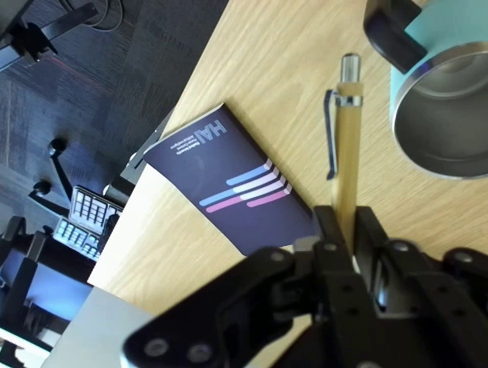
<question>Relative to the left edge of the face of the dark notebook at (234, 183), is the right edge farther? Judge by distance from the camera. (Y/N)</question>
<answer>N</answer>
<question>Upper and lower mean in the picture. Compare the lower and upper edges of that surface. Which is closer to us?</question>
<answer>The upper edge.</answer>
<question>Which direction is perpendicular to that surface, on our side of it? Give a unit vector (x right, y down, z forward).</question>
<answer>(-0.28, 0.68, -0.68)</answer>
